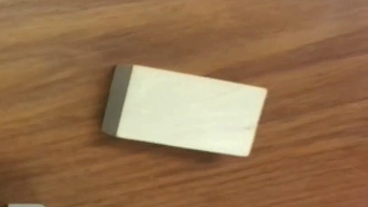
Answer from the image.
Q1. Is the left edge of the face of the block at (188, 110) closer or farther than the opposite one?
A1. closer

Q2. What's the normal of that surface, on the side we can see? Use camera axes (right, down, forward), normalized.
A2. (0.51, 0.10, -0.85)

